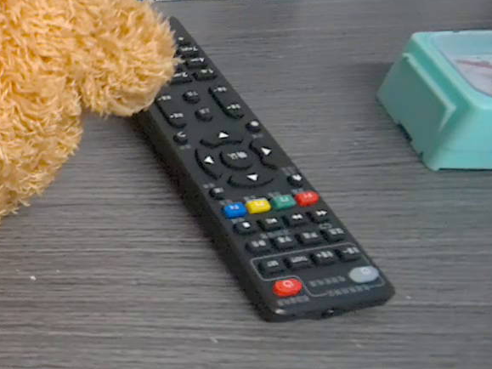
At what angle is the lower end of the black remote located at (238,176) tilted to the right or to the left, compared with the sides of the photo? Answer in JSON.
{"direction": "right", "degrees": 33}
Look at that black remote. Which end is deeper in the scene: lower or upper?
upper
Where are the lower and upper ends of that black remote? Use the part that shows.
(335,325) and (149,37)
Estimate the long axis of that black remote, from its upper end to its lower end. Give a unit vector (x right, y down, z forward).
x=0.43, y=0.70, z=-0.57
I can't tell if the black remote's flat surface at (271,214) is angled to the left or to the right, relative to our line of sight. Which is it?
right
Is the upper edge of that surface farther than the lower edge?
yes
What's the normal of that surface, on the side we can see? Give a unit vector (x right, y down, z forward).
x=0.33, y=-0.71, z=-0.62
